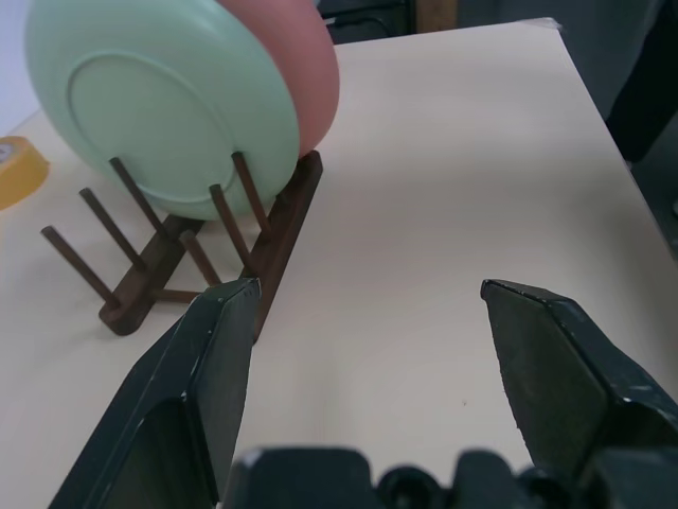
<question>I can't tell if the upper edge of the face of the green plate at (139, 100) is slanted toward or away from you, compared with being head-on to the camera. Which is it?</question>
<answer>Toward me</answer>
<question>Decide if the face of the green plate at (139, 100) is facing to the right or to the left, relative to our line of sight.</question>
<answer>To the left</answer>
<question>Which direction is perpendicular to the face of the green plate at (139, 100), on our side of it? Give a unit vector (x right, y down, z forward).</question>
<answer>[-0.18, 0.74, -0.65]</answer>
